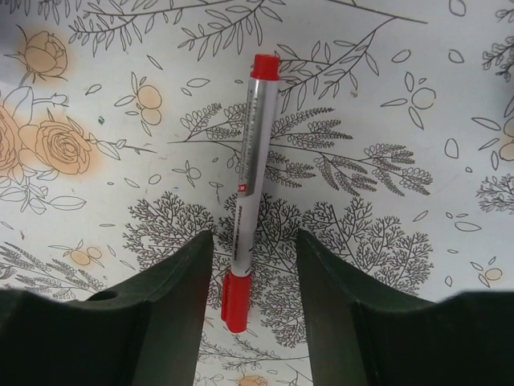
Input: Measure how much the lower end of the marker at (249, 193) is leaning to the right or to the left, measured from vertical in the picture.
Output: 7° to the left
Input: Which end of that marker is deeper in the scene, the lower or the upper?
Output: the lower end
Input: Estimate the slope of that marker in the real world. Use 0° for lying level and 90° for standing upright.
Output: 1°
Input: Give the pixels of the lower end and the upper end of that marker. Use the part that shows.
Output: (233, 332) and (266, 54)
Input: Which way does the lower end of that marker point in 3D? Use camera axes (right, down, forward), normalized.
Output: [-0.11, 0.88, 0.47]
